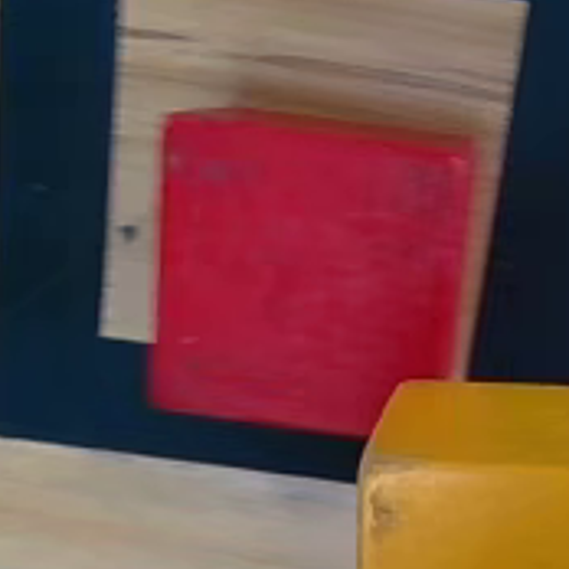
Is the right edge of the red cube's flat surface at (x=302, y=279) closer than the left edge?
Yes

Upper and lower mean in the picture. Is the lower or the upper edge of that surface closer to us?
The upper edge

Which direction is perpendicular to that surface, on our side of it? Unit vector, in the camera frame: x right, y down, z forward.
[-0.16, 0.26, -0.95]

